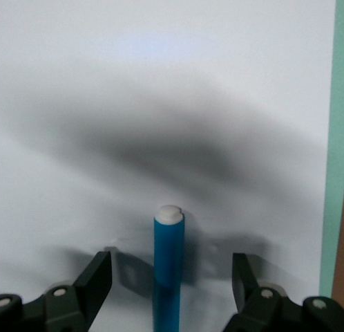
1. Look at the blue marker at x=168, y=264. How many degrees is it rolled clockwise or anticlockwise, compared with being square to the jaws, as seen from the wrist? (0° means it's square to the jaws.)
Clockwise by 4 degrees.
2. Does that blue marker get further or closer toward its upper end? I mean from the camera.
Closer.
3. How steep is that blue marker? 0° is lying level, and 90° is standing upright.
1 degree.
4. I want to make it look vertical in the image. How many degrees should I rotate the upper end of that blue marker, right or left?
Turn it left by 2 degrees.
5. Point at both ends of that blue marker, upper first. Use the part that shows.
x=170, y=206 and x=165, y=331
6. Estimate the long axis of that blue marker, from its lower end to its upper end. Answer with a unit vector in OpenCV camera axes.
x=0.04, y=-0.97, z=-0.23
